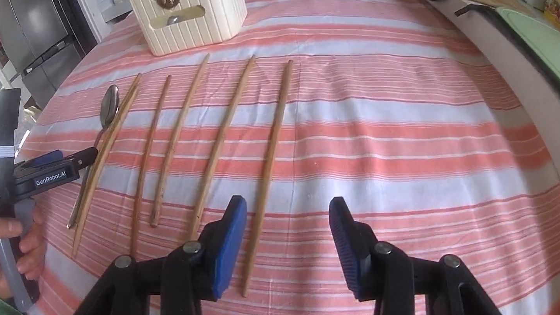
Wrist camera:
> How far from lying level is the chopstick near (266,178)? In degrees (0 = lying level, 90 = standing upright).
1 degree
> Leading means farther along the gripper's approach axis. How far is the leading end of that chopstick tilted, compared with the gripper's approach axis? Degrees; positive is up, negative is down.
37
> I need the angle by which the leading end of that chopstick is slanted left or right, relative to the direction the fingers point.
right by 9 degrees
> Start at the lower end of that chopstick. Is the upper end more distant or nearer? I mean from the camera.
more distant
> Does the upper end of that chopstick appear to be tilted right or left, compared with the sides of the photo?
right
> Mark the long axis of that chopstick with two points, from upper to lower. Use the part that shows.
(291,59) and (243,296)
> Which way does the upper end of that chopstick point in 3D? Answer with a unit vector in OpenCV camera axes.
[0.15, -0.83, 0.54]
